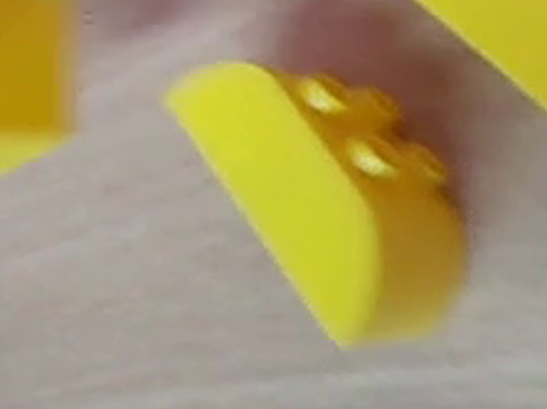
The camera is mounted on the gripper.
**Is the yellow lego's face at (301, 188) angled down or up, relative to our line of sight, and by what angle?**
5° up.

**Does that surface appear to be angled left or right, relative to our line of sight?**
Left.

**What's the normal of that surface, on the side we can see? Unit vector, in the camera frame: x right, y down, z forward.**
(-0.61, -0.05, -0.79)

